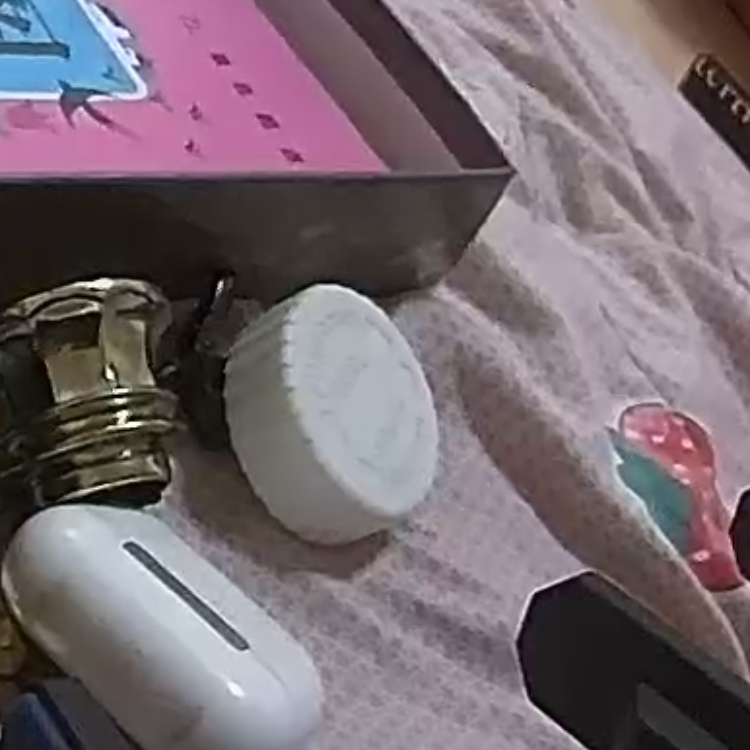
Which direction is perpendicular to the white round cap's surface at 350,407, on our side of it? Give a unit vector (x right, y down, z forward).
(0.73, -0.38, -0.57)
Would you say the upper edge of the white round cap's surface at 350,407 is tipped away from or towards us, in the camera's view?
Away from us.
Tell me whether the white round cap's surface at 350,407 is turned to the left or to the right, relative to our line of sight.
To the right.
